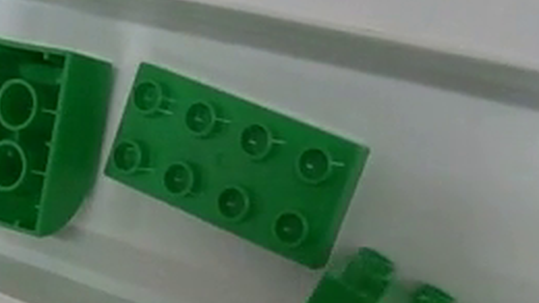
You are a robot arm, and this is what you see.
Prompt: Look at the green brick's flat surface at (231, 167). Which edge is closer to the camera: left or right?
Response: Right

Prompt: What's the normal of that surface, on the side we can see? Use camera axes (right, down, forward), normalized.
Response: [-0.39, -0.03, -0.92]

